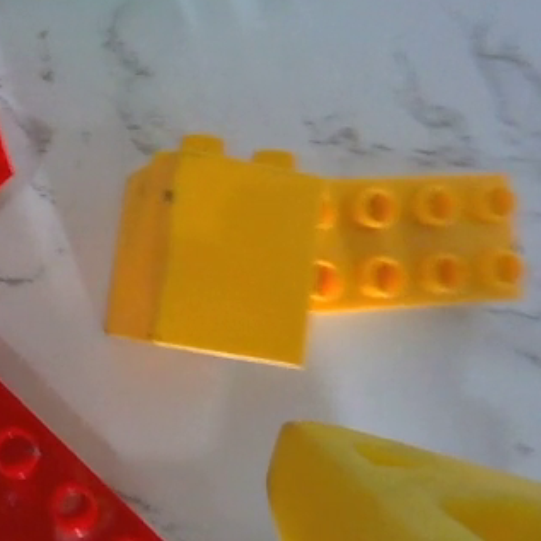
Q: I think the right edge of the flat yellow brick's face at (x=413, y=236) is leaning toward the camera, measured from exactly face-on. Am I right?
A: Nope
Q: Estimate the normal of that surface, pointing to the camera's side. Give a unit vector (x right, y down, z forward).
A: [0.49, -0.05, -0.87]
